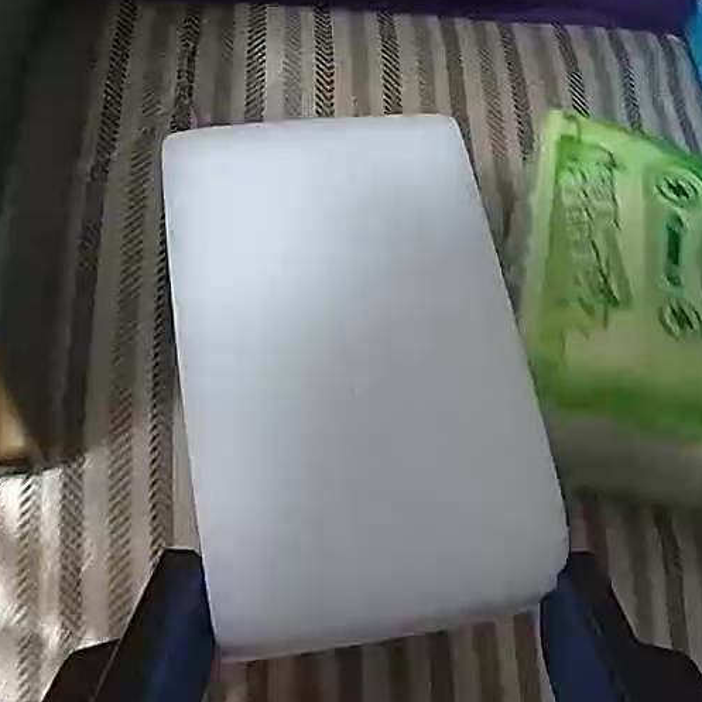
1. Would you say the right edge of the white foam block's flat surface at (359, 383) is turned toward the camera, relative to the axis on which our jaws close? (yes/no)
no
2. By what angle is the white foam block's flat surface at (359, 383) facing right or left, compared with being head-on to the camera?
9 degrees right
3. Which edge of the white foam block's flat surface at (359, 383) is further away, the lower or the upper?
the upper edge
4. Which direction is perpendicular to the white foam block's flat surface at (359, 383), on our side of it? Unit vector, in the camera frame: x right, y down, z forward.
[0.14, -0.40, -0.91]
